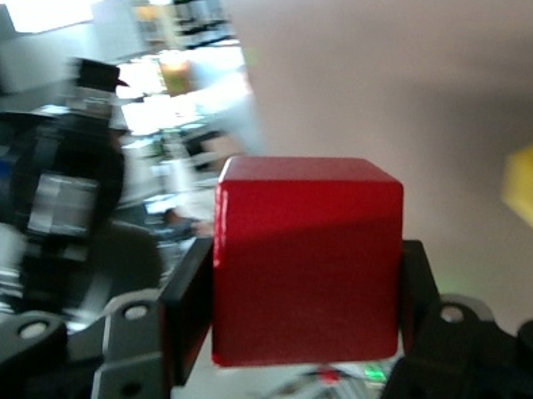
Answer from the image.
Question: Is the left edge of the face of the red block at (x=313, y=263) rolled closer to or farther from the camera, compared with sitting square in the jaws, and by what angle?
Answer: closer to the camera by 6°

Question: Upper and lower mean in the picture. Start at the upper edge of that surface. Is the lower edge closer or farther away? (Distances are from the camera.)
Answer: farther away

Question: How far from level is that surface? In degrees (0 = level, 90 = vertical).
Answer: 75°

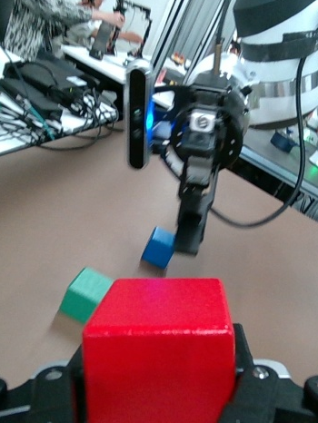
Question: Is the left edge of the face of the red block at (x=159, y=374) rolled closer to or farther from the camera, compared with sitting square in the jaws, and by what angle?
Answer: closer to the camera by 1°

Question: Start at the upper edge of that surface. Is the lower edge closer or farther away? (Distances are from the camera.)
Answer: farther away

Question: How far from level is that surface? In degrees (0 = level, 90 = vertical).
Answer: 70°

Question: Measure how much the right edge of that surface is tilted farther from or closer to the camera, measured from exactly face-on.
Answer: closer to the camera by 4°

